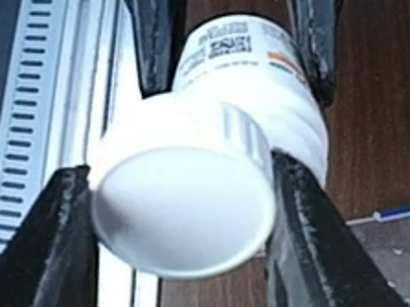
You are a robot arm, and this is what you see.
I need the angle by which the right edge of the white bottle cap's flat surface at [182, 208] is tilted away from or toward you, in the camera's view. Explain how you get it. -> Normal (right, down, forward): x=0.01, y=0.49, z=-0.87
Result: 2 degrees toward me.
